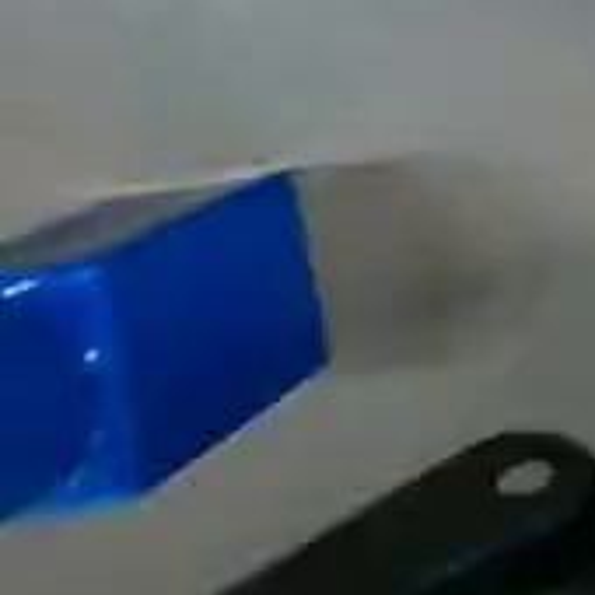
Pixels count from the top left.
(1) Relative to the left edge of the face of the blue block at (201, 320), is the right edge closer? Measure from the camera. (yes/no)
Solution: No.
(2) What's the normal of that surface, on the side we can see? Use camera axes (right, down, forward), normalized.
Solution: [0.84, -0.18, -0.51]
